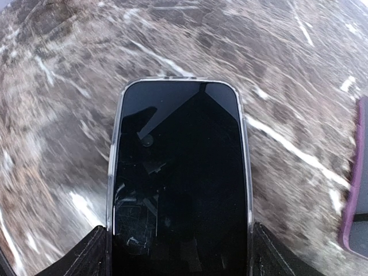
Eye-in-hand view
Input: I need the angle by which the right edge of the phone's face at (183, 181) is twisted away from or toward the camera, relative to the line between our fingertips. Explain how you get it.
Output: Normal (right, down, forward): [0.04, -0.36, -0.93]
Line between the fingertips: [1.00, -0.01, 0.02]
Result: 2 degrees away
